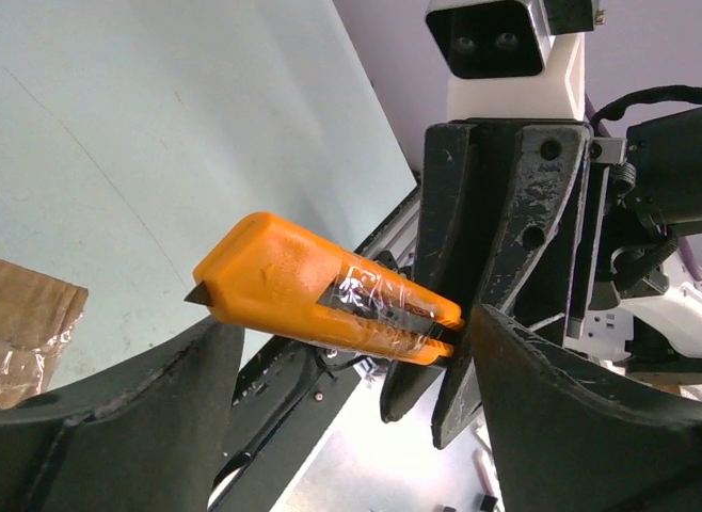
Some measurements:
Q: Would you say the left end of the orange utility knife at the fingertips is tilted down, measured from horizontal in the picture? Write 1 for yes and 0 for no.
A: 0
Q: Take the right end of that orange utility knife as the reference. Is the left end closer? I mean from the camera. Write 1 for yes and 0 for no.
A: 1
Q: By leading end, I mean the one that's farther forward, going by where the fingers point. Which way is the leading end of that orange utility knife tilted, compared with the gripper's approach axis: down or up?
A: Down
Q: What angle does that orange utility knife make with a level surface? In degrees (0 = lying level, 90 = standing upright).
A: 8 degrees
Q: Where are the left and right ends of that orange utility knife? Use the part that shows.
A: (x=199, y=255) and (x=459, y=337)
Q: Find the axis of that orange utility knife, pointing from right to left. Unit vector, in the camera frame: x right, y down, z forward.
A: x=-0.58, y=-0.27, z=-0.77
